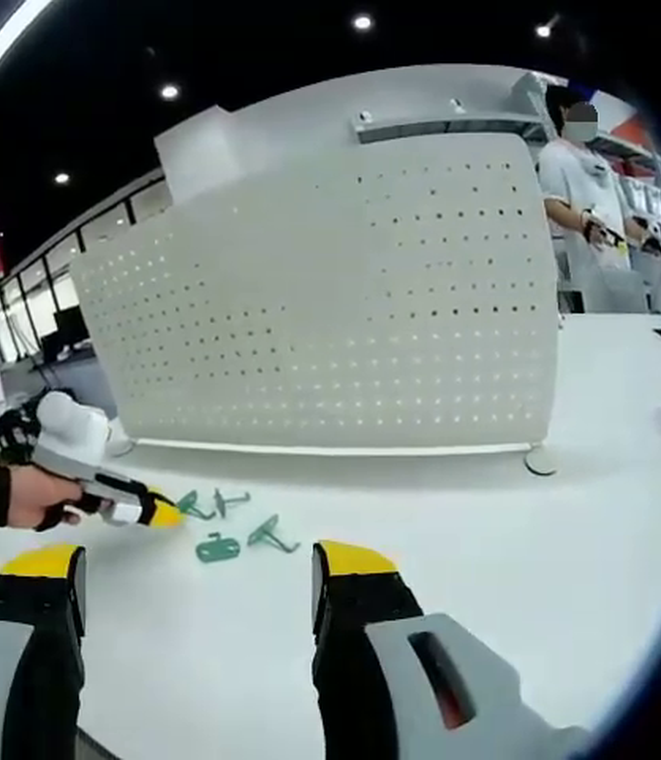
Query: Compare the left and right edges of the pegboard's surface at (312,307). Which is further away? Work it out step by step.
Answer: Normal (right, down, forward): (-0.20, 0.38, -0.91)
Result: The left edge
